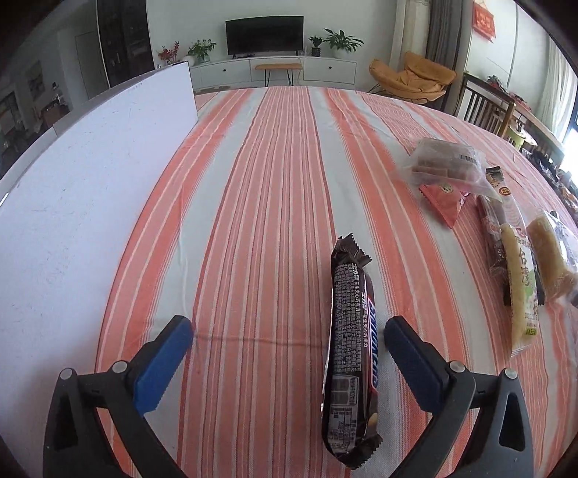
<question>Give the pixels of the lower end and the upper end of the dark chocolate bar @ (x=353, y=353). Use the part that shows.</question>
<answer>(x=343, y=469) and (x=349, y=234)</answer>
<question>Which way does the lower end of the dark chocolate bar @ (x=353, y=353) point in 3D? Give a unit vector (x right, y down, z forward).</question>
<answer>[-0.11, 0.77, -0.63]</answer>
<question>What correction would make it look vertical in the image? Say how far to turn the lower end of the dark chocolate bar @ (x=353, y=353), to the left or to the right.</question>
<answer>Turn it to the right by 2°</answer>
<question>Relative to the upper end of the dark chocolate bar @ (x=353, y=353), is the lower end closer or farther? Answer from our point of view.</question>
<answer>Closer</answer>
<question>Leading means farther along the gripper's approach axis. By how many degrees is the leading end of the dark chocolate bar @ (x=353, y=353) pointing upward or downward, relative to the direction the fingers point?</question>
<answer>Upward by 39°</answer>
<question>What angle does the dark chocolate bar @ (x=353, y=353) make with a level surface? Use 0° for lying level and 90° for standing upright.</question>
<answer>0°</answer>
